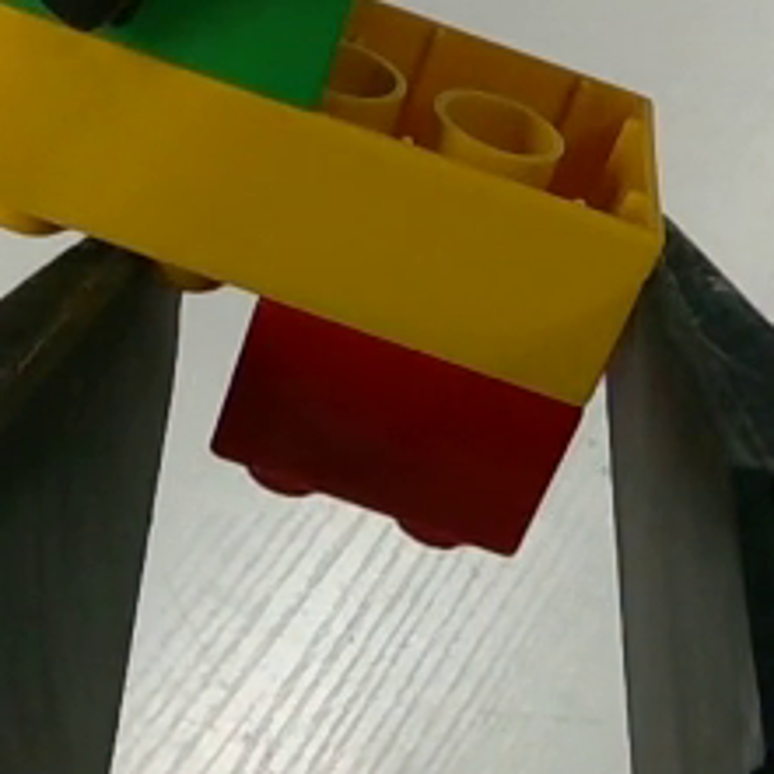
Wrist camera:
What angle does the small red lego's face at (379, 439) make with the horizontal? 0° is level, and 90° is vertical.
41°
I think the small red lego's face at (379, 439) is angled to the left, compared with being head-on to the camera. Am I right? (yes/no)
yes
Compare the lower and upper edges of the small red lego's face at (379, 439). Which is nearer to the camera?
the upper edge
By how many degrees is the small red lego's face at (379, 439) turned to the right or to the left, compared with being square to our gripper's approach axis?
to the left by 10°
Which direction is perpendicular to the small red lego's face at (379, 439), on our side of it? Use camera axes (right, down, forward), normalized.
(-0.18, 0.52, -0.84)
